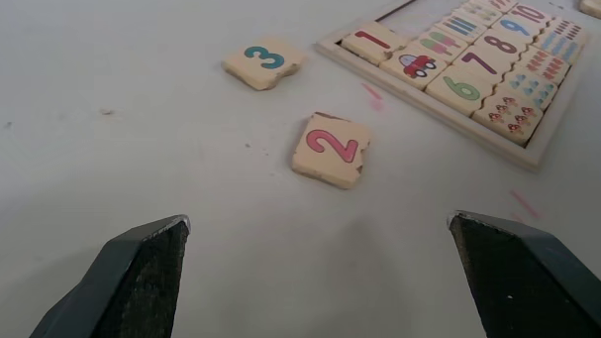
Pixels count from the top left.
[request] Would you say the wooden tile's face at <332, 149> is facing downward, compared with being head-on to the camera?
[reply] no
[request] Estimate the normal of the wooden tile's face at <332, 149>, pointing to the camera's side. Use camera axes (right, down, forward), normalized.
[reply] (0.21, -0.66, -0.72)
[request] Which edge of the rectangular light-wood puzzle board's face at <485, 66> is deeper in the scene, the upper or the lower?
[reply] upper
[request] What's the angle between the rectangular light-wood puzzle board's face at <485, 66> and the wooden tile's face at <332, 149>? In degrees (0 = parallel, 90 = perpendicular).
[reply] 1 degree
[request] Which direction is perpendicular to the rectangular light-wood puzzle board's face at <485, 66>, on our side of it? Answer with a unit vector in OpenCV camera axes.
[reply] (0.19, -0.67, -0.72)
